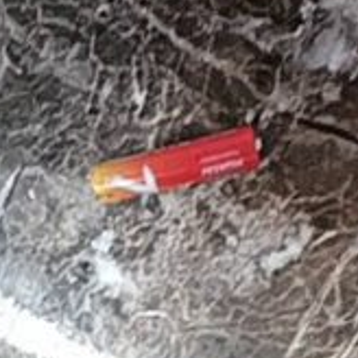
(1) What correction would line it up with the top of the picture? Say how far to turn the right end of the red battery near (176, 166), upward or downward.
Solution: Turn it 13° down.
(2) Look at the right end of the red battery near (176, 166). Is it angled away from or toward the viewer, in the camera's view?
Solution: Toward.
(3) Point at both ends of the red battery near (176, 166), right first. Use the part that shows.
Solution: (260, 146) and (92, 185)
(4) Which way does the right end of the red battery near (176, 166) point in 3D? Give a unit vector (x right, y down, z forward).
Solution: (0.97, -0.20, -0.15)
